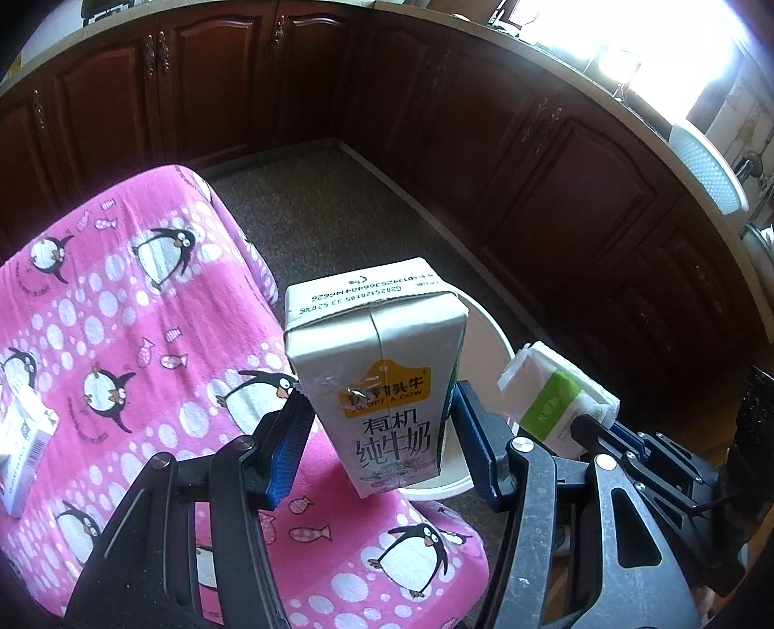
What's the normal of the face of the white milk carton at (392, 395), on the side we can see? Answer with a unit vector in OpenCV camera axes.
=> x=0.25, y=0.57, z=-0.78
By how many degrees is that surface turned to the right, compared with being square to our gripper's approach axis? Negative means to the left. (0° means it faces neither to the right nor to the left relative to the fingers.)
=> 15
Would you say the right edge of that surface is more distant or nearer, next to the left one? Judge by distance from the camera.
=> More distant
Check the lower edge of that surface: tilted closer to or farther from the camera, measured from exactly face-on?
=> Farther
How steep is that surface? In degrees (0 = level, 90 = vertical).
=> 63 degrees
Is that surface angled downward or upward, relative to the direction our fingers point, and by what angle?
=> Down by 21 degrees
